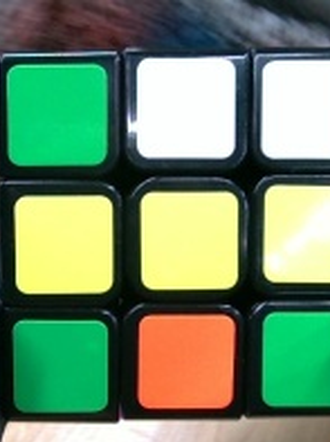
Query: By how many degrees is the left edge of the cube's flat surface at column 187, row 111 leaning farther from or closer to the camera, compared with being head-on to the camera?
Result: closer by 7°
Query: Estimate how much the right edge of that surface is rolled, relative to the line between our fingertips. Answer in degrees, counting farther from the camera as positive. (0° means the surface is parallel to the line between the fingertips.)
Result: -1
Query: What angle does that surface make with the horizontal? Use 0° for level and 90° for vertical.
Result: 62°
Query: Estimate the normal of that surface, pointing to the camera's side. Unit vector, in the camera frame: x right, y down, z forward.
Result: [0.08, 0.09, -0.99]
